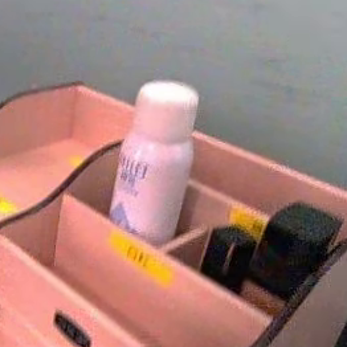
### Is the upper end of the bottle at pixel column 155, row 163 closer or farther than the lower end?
Closer.

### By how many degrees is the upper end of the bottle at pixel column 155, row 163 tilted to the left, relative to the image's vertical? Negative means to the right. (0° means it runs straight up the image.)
-12

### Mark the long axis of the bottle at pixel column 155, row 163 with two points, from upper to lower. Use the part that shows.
column 172, row 82 and column 138, row 241

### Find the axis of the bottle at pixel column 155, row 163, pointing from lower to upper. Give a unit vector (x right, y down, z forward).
[0.20, -0.91, -0.35]

